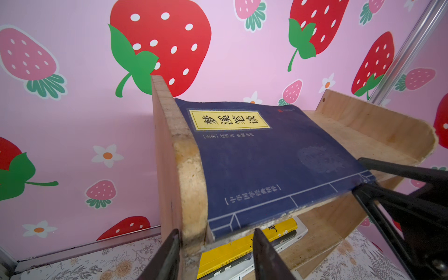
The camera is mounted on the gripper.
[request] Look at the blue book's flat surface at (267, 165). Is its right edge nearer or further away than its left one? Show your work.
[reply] Normal (right, down, forward): (0.24, -0.74, -0.62)
Result: further away
